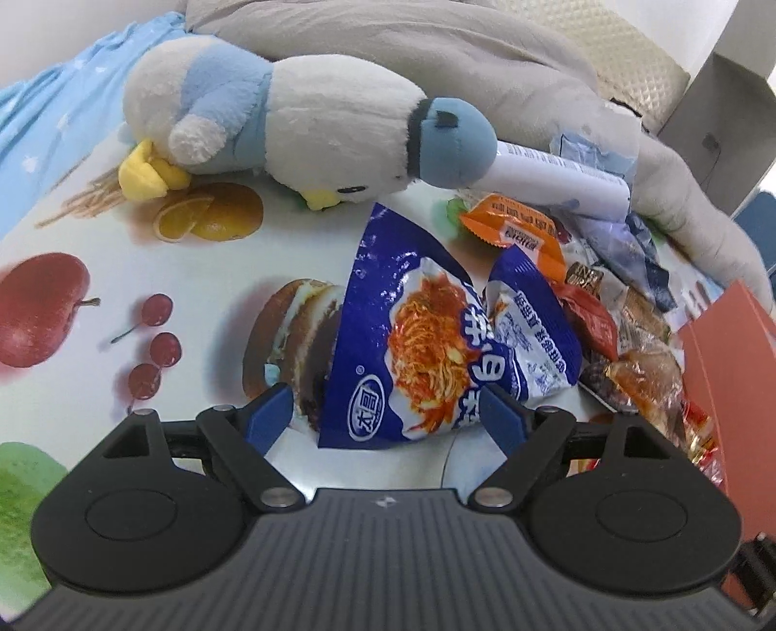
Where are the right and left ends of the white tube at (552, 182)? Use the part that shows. (629, 206) and (474, 163)
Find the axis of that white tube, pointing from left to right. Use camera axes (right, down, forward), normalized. x=0.98, y=0.05, z=0.19
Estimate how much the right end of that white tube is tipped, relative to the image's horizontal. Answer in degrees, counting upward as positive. -15
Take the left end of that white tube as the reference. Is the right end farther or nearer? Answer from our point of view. farther
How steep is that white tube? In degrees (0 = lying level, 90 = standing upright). 8 degrees
